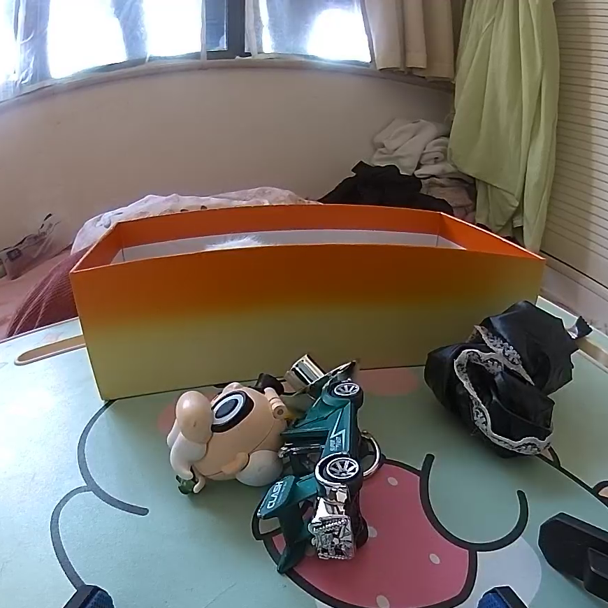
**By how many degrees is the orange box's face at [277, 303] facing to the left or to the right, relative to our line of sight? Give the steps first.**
Normal (right, down, forward): [0.19, 0.36, -0.91]
Result: to the right by 8°

